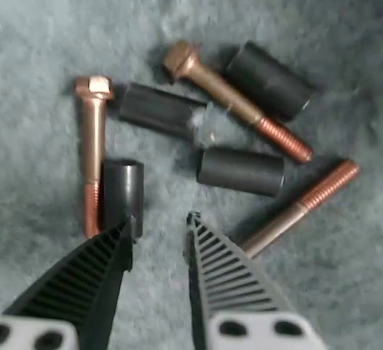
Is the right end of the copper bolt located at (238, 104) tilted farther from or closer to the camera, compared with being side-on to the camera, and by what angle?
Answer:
8° farther.
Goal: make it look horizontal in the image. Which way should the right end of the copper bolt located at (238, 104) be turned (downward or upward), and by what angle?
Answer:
Turn it 37° up.
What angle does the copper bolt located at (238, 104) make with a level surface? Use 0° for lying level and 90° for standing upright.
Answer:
4°.
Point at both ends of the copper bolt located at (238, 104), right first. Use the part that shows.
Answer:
(311, 159) and (169, 50)
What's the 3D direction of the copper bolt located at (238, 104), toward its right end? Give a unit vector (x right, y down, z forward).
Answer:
[0.79, 0.59, 0.15]
